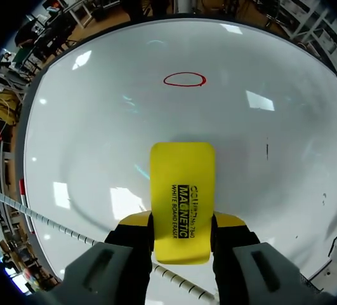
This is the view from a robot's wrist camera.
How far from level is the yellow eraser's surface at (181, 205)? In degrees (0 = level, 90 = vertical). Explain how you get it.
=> Normal (right, down, forward): [-0.12, -0.12, -0.99]
Up: [-0.13, -0.10, -0.99]
Result: 1°
